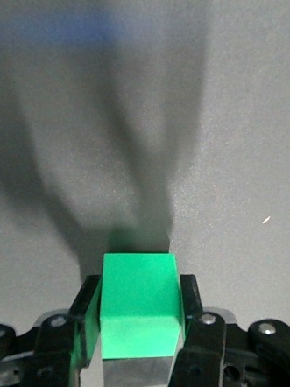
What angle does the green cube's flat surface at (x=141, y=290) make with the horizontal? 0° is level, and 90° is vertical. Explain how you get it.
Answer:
Normal (right, down, forward): [0.02, -0.84, -0.55]
Up: [0.13, 0.58, -0.80]
Result: 87°
